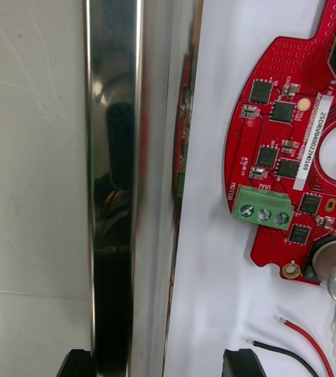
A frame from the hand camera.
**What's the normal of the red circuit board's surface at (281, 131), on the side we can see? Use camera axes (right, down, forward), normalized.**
[-0.13, 0.18, -0.98]

